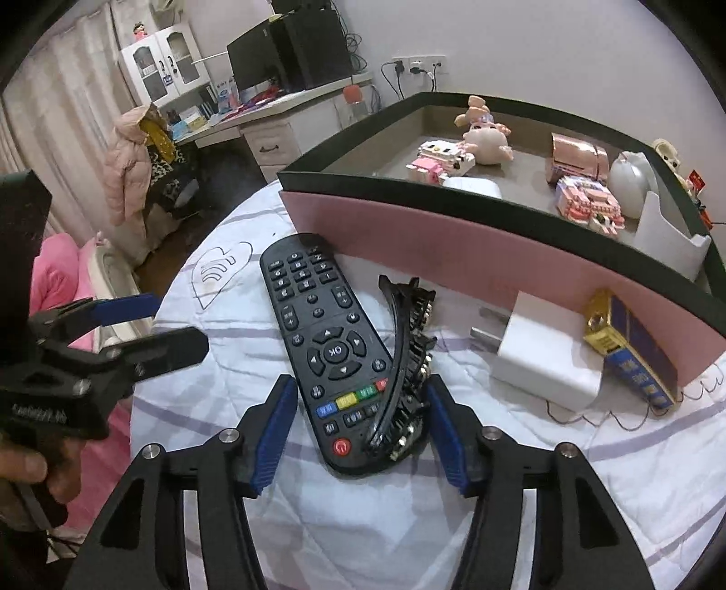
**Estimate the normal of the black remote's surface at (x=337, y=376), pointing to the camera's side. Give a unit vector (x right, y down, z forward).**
(-0.17, -0.61, -0.78)

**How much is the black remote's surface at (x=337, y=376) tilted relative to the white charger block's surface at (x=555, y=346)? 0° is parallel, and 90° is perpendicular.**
5°

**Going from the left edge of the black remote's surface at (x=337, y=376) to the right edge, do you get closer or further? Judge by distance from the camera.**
Closer

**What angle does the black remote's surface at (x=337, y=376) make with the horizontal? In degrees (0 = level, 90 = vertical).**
3°

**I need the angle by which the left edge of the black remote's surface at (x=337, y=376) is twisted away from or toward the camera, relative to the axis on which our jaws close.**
11° away

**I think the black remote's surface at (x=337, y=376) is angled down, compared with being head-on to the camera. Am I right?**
No

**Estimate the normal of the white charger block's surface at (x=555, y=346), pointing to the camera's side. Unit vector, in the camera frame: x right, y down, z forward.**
(-0.25, -0.61, -0.75)

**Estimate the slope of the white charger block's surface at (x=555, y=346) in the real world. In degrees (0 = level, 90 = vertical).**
3°

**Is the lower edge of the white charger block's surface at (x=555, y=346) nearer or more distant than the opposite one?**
Nearer

